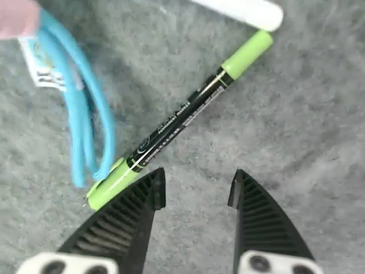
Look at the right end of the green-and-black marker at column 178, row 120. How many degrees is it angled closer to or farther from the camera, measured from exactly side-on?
18° closer to the camera
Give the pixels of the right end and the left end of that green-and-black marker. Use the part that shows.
column 268, row 33 and column 89, row 205
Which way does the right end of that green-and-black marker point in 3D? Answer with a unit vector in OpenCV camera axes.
x=0.71, y=-0.65, z=-0.28
